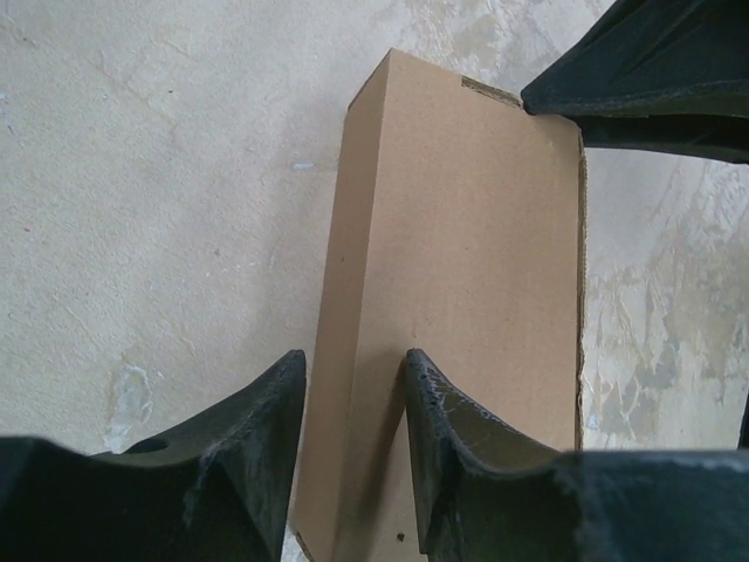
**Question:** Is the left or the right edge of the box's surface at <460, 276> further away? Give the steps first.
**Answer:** Normal (right, down, forward): [0.38, -0.15, -0.91]
Result: Right

